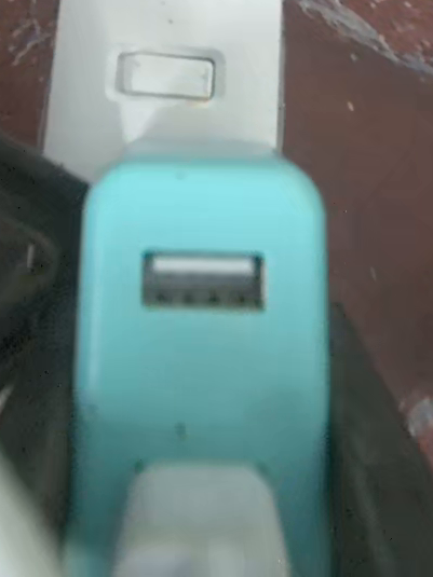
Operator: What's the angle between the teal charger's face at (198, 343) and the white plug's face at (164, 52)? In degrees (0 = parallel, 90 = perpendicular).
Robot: 3°
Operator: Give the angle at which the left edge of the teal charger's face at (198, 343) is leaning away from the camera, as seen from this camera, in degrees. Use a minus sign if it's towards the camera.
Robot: 0
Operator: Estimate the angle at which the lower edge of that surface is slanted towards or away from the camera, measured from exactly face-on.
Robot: 13° away from the camera
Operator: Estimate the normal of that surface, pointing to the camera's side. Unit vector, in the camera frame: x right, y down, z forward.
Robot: [0.02, 0.16, -0.99]
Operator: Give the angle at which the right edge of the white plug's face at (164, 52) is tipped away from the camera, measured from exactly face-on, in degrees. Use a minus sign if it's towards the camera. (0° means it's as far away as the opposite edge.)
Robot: -3
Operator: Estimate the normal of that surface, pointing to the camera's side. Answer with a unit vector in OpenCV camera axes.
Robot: [0.01, 0.21, -0.98]
